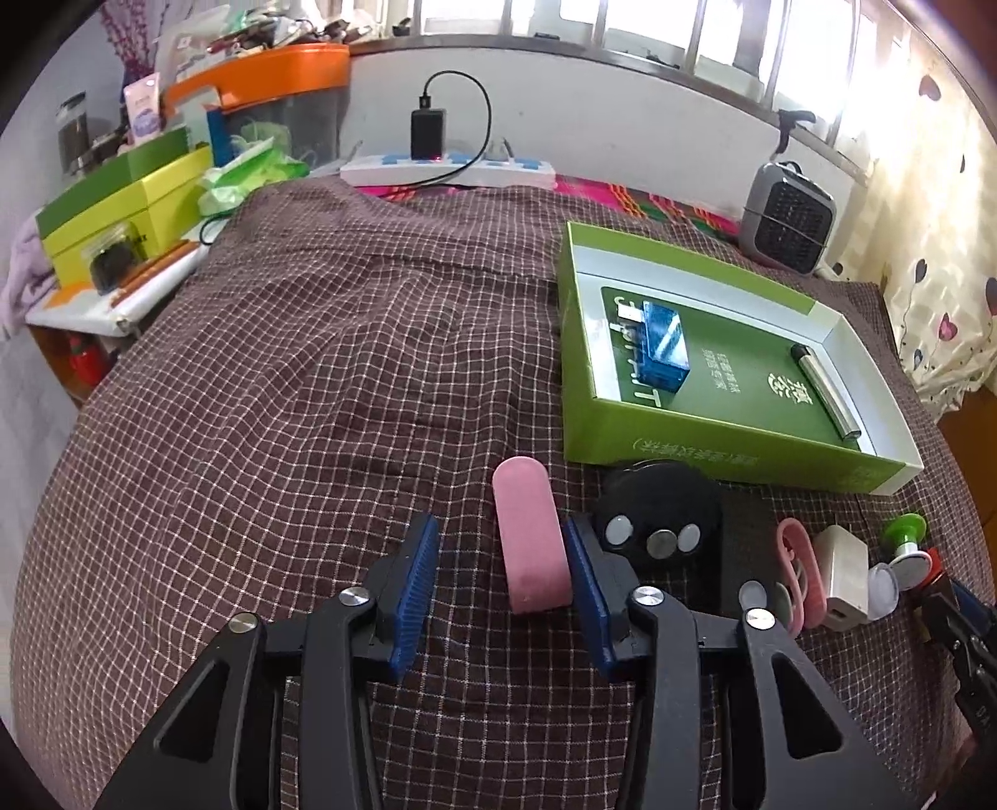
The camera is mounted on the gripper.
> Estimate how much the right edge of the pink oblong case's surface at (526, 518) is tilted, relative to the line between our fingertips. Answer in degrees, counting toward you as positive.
5
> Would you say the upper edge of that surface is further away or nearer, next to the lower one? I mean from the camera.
Further away
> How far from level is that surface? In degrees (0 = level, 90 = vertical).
9°
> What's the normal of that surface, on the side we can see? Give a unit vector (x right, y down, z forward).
[-0.07, -0.65, -0.76]
